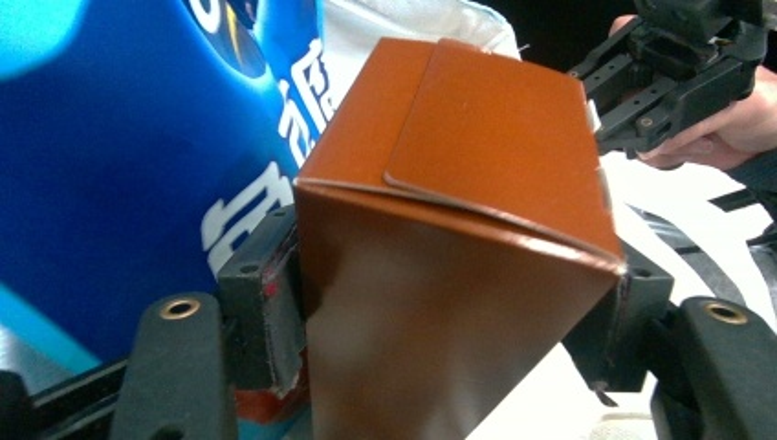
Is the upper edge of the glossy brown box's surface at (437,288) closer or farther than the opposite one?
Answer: Closer
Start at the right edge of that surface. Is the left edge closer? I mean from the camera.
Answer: No
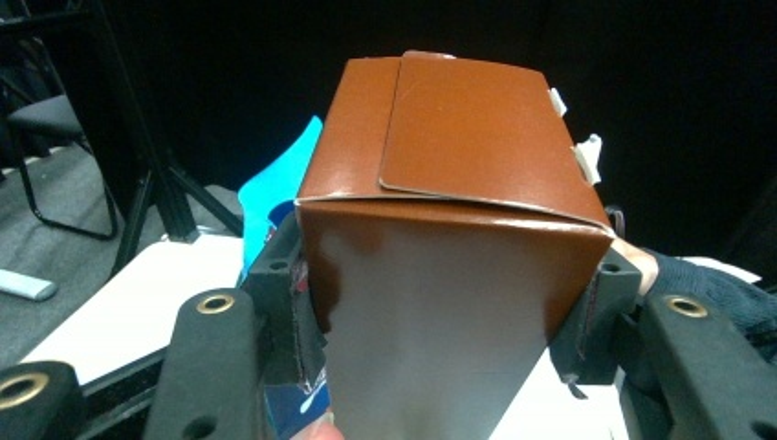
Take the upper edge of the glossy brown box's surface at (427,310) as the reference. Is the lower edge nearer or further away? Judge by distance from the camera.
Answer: Further away
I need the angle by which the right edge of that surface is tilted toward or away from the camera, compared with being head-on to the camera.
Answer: 1° toward
